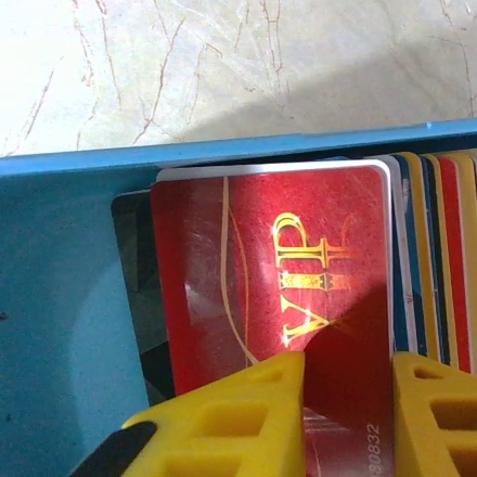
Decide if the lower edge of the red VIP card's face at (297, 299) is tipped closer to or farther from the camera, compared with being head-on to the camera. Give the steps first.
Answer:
Normal (right, down, forward): (-0.40, 0.16, -0.90)
Result: Farther from the camera
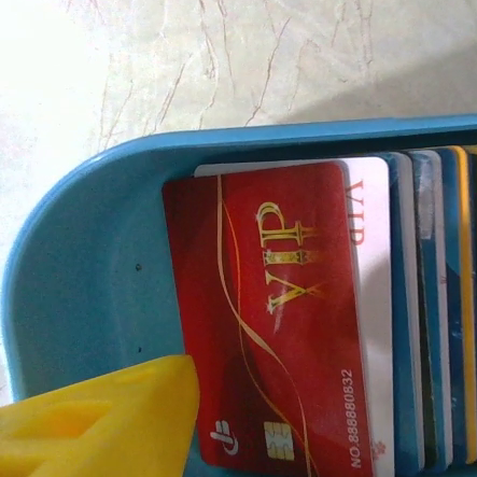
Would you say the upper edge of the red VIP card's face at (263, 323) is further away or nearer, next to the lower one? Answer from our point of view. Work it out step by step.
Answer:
Normal (right, down, forward): (-0.47, 0.21, -0.86)
Result: Nearer
